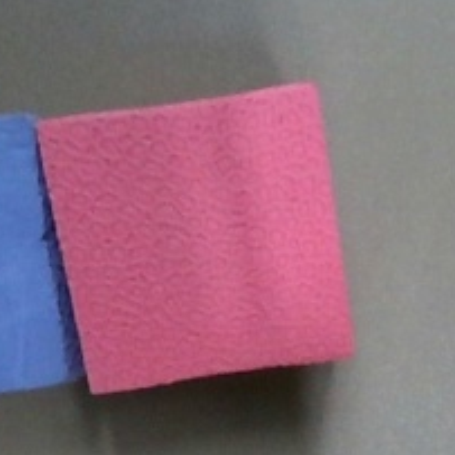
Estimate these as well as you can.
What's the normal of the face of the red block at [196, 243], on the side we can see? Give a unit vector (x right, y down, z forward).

(-0.04, -0.02, -1.00)

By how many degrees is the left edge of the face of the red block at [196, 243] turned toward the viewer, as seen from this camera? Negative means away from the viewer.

-5

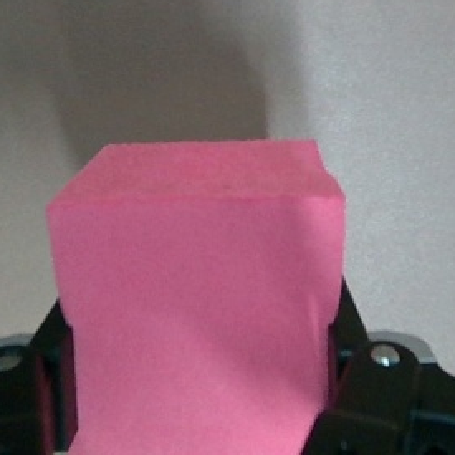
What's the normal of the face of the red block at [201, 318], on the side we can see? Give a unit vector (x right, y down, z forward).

(-0.04, 0.36, -0.93)

